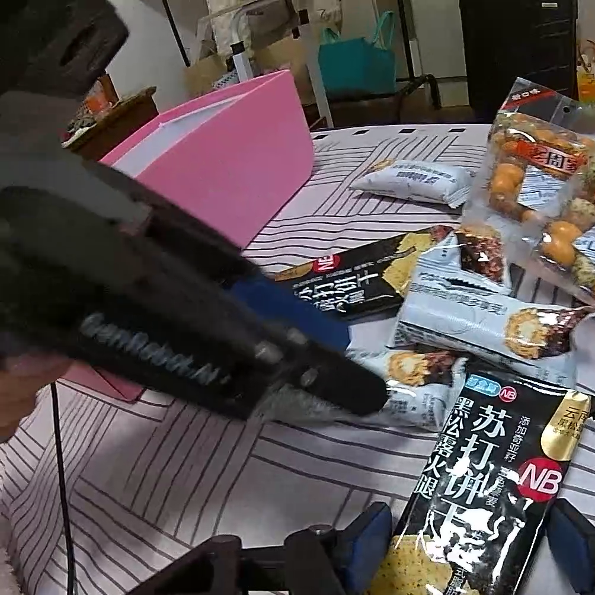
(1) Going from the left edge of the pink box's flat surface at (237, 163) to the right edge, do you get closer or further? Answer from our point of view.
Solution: further
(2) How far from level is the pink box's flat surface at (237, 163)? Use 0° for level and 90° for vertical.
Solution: 90°
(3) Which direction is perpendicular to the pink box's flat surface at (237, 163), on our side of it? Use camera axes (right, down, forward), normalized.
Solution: (0.81, 0.07, -0.59)
